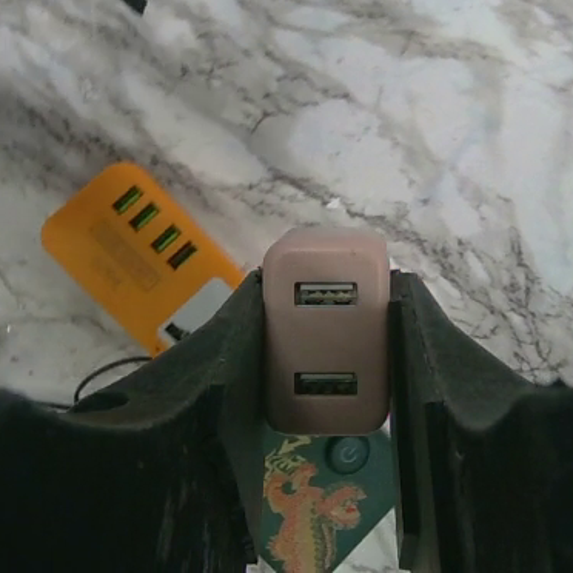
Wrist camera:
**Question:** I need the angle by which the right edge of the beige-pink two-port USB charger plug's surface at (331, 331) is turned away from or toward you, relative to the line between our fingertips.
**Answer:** away from me by 4°

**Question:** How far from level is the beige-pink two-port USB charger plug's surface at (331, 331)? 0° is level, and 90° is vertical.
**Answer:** 10°

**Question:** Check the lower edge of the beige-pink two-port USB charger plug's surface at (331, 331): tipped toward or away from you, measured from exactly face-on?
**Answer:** away from me

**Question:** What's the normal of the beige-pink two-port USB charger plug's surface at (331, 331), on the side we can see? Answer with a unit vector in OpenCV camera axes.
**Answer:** (-0.06, 0.18, -0.98)

